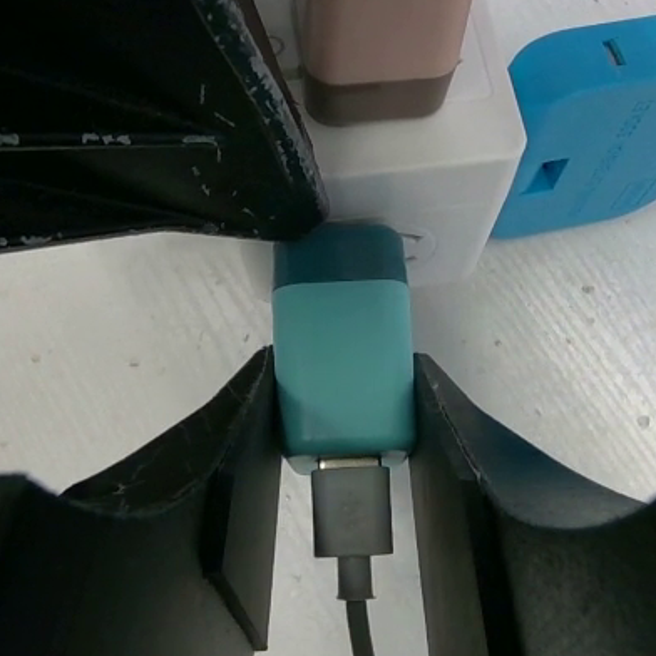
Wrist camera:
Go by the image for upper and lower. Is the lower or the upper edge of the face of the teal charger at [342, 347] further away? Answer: the upper edge
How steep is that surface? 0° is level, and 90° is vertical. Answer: 19°
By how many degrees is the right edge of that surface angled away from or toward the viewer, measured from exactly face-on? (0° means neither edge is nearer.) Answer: away from the viewer by 1°
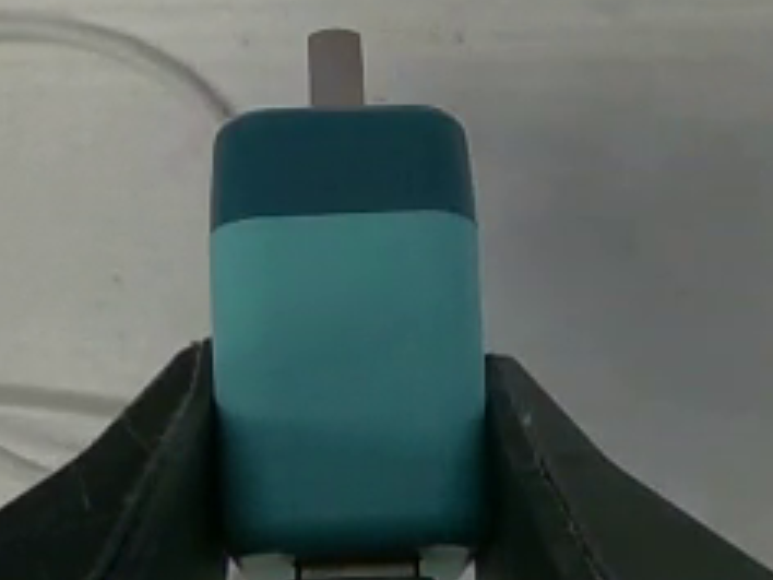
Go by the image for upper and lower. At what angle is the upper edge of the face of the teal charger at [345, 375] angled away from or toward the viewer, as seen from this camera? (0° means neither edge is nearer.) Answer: away from the viewer by 4°
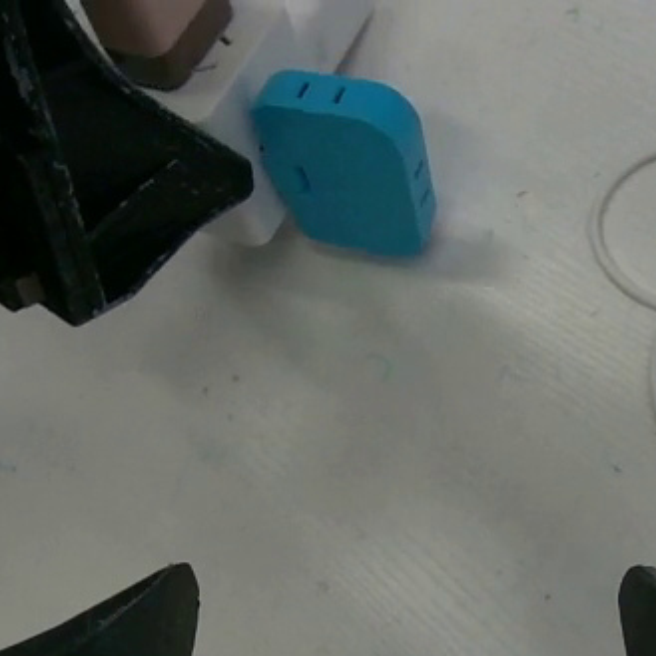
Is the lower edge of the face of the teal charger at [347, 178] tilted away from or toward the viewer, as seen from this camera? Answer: away from the viewer
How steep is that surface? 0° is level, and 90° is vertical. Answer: 71°
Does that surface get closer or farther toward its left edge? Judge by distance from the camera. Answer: farther
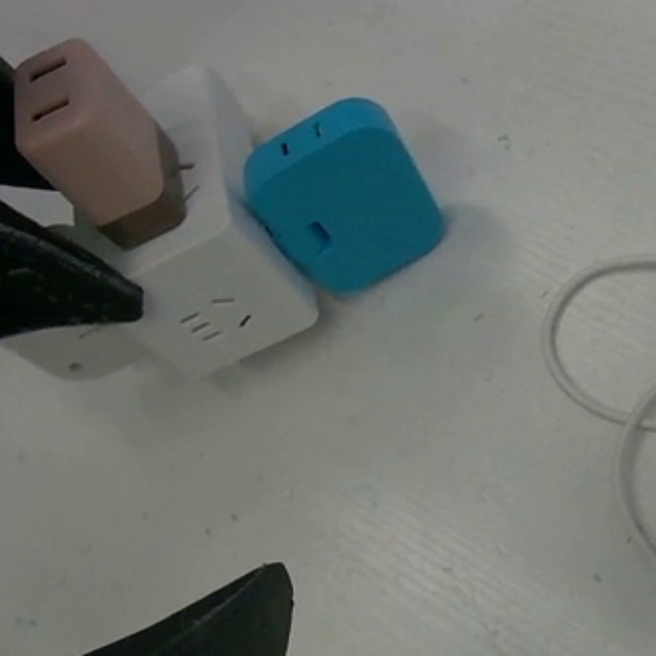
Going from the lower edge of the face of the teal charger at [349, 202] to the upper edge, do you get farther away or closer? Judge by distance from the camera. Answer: closer
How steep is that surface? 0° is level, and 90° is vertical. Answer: 78°
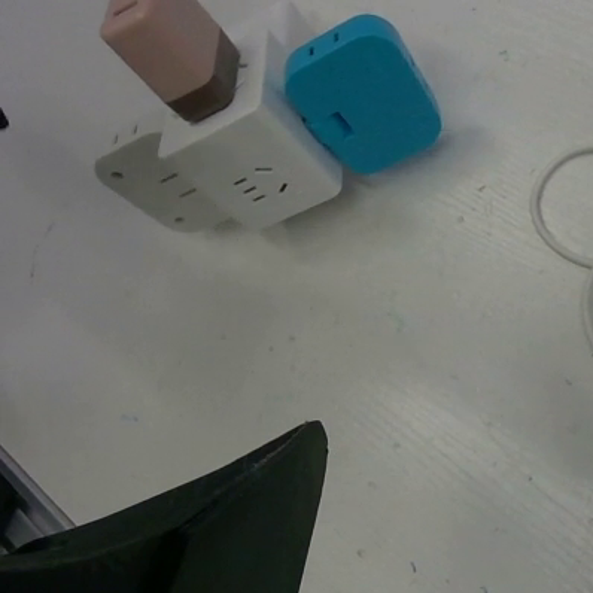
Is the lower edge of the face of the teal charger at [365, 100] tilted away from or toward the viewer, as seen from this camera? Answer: away from the viewer
